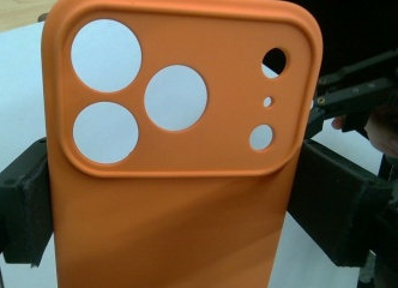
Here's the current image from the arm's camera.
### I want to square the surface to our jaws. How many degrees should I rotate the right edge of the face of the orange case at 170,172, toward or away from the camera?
Turn it toward the camera by 6°.

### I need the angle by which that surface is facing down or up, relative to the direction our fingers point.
Down by 1°.

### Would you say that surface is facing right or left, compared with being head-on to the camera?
Right.

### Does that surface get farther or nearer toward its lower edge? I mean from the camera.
Farther.

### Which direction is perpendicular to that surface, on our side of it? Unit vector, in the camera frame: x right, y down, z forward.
[0.29, 0.31, -0.90]

